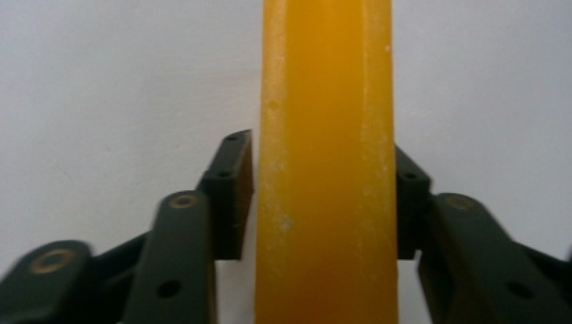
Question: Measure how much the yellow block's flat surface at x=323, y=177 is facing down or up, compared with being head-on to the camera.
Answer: 3 degrees up

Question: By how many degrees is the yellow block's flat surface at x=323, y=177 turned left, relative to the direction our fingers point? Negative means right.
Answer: 0

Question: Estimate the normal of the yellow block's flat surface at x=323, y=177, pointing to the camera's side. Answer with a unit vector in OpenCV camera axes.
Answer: x=0.00, y=-0.10, z=-1.00

